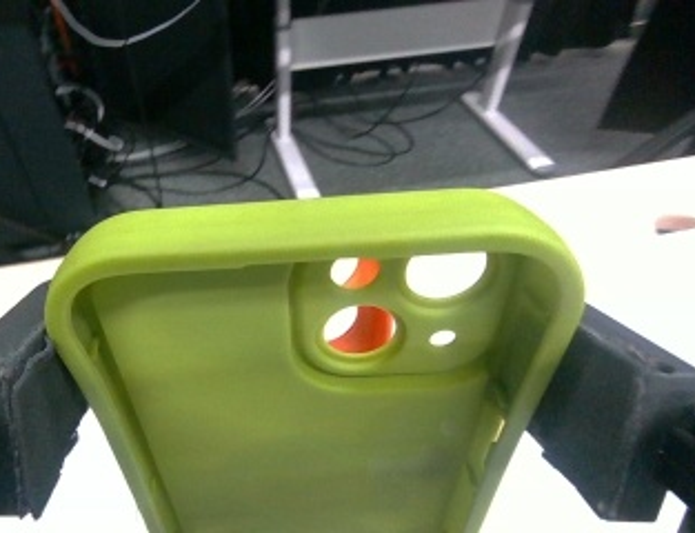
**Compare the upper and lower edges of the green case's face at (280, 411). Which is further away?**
Lower

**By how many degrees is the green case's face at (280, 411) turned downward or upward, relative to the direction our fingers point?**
Down by 15 deg

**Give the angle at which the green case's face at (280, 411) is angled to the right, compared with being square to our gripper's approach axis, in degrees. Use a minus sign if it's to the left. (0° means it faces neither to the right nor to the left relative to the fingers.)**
0

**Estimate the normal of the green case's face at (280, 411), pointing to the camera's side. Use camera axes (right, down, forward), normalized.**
(0.16, 0.54, -0.83)

